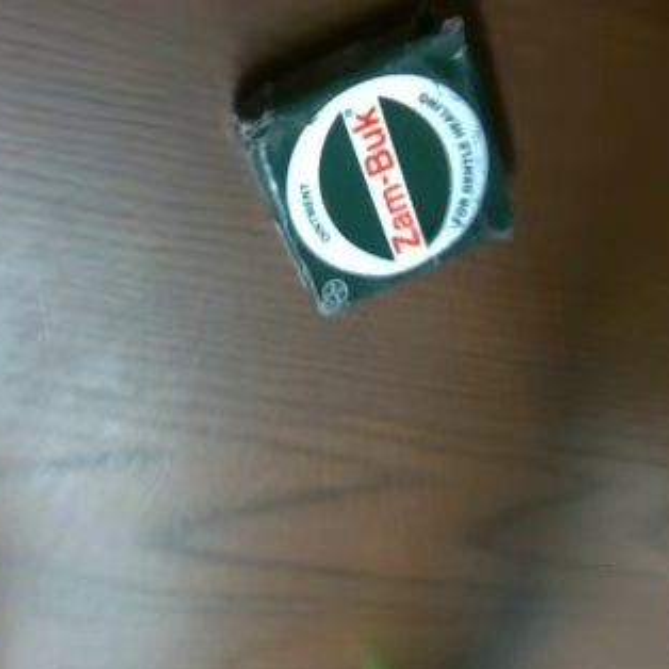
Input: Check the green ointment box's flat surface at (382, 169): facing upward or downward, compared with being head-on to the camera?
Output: downward
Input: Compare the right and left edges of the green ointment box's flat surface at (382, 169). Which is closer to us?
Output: the left edge
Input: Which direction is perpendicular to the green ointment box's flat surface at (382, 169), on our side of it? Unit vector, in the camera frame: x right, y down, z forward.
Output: x=0.20, y=0.52, z=-0.83
